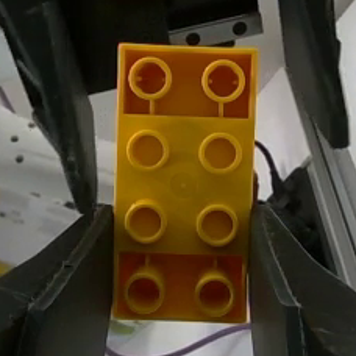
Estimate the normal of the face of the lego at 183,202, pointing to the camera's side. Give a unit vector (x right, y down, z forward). (-0.06, 0.09, -0.99)
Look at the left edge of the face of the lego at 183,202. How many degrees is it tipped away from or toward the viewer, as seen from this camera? 3° away
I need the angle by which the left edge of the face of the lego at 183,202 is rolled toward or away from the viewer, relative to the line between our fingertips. 0°
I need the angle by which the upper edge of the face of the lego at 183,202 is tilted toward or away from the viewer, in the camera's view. 7° toward
